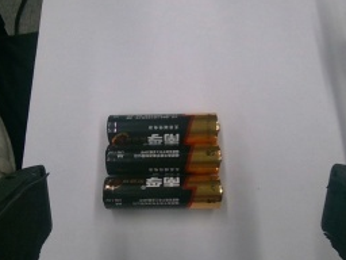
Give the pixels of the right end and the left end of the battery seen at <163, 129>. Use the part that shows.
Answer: <219, 128> and <107, 131>
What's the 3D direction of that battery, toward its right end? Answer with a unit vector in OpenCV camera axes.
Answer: [1.00, -0.02, 0.00]
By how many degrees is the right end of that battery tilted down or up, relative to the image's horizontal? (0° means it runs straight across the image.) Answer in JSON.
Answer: {"direction": "up", "degrees": 1}
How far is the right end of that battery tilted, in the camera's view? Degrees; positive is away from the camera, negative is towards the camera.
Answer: -2
